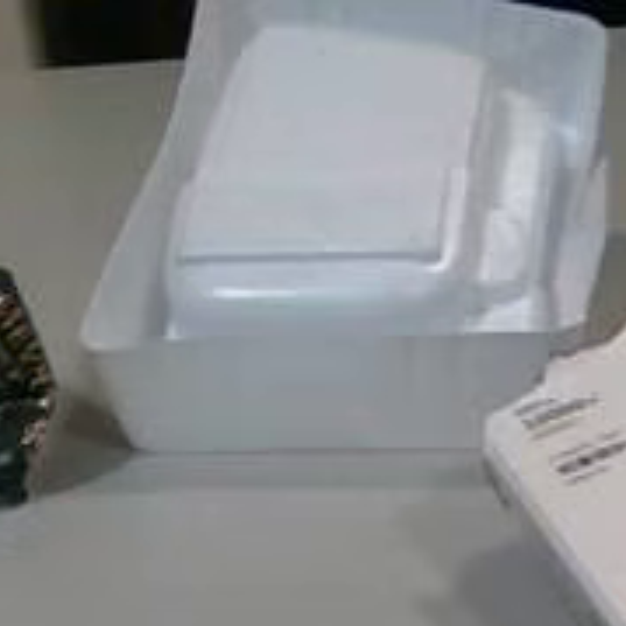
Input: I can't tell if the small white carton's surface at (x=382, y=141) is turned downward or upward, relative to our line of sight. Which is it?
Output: up
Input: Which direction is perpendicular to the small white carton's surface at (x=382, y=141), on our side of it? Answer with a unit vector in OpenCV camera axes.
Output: (0.03, -0.79, -0.62)
